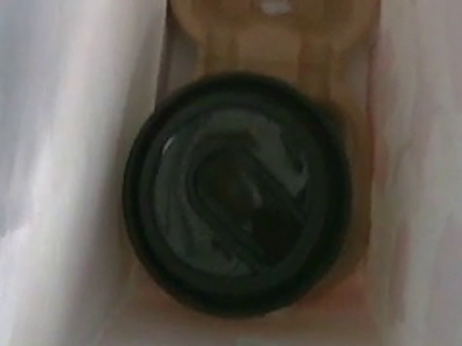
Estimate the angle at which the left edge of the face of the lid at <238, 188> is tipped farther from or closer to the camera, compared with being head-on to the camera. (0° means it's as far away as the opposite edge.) 6° farther
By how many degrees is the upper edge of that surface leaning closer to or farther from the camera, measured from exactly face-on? 3° closer
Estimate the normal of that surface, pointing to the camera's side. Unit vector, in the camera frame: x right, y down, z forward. x=-0.12, y=0.04, z=-0.99
